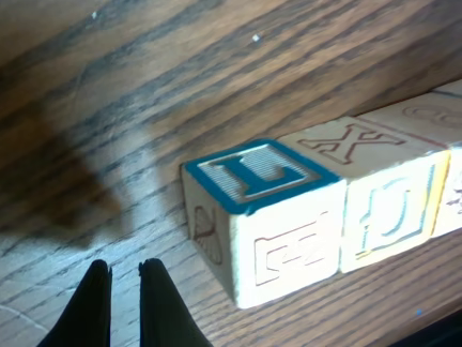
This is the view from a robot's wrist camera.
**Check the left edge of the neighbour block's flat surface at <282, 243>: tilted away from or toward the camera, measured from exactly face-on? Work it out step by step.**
Normal (right, down, forward): (0.51, 0.39, -0.77)
Result: Toward the camera

